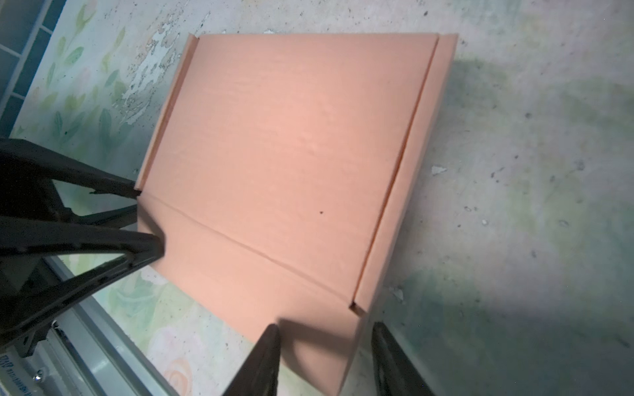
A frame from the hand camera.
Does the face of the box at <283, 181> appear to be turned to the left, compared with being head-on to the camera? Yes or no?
yes
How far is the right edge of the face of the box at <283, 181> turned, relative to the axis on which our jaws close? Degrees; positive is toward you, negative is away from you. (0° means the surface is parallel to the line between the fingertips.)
23
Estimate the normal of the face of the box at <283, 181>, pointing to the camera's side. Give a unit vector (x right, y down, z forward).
[-0.41, -0.19, -0.89]
